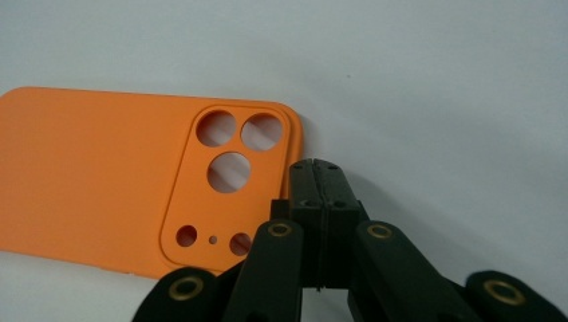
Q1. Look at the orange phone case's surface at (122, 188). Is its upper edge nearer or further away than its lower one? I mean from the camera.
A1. further away

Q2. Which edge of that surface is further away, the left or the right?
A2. the left edge

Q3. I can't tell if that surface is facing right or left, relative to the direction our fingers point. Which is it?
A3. left

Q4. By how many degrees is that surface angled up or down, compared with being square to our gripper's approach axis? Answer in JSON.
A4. {"direction": "up", "degrees": 37}

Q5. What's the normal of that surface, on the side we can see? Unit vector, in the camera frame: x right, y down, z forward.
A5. [-0.14, -0.33, -0.93]

